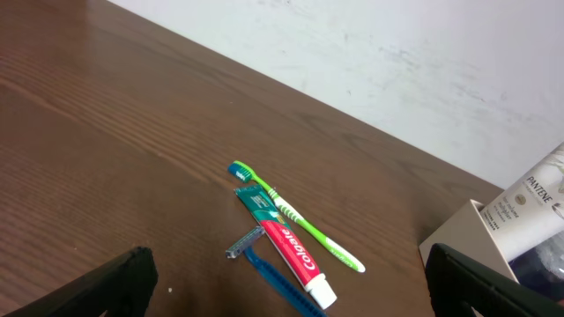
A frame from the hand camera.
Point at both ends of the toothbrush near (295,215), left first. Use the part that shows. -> (233,161) and (363,273)
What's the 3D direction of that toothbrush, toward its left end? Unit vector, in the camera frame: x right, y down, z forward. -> [-0.74, -0.59, 0.32]
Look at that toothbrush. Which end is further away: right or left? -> left
